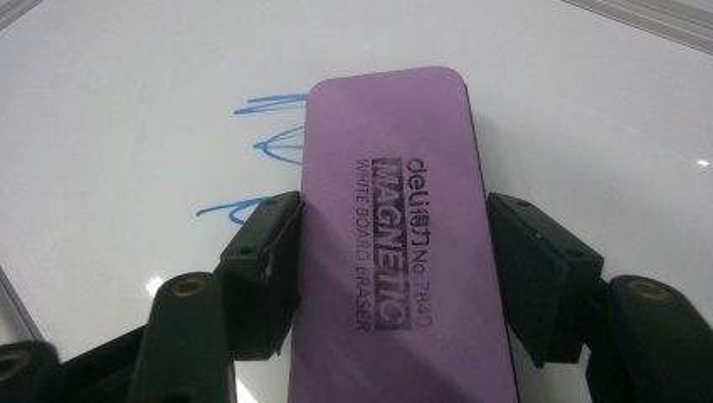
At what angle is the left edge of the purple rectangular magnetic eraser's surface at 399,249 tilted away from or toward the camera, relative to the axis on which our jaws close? away from the camera by 8 degrees
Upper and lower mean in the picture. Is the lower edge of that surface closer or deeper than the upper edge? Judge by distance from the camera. closer
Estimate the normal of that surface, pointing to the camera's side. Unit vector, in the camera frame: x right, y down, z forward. (-0.14, -0.33, -0.93)
